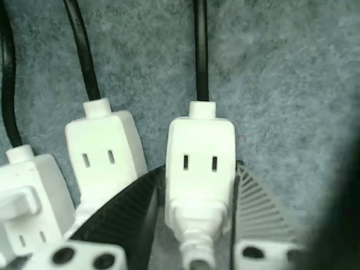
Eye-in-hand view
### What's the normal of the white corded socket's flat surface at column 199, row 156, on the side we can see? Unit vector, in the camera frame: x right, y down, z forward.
(-0.05, 0.03, -1.00)

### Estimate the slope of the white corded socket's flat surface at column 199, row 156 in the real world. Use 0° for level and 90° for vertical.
13°

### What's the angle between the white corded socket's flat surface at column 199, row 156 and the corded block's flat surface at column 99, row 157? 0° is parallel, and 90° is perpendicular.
6°

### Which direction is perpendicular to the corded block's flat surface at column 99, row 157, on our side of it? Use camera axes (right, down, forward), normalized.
(-0.10, 0.12, -0.99)

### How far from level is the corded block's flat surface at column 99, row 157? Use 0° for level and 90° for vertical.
7°

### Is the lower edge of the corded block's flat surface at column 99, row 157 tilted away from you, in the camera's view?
yes

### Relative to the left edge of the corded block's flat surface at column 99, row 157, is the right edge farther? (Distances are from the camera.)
no

